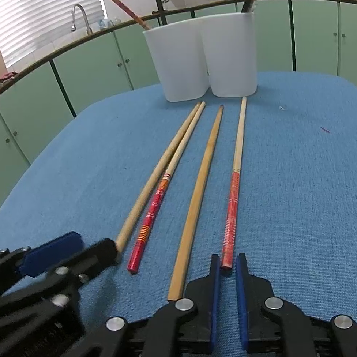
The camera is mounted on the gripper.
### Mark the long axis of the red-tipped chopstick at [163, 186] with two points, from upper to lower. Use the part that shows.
[204, 102] and [129, 273]

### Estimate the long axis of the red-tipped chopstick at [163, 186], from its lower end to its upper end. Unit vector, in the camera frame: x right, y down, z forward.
(0.27, -0.68, 0.68)

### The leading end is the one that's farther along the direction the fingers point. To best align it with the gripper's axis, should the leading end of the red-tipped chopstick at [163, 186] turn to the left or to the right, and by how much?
Turn it 9 degrees left.

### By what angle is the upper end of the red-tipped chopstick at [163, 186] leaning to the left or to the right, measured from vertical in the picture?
24 degrees right.

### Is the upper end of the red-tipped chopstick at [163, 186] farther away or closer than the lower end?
Farther away.

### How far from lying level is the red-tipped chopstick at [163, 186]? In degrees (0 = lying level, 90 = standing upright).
0 degrees.

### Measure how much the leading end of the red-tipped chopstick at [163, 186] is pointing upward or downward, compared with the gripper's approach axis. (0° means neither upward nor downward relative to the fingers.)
34 degrees up.

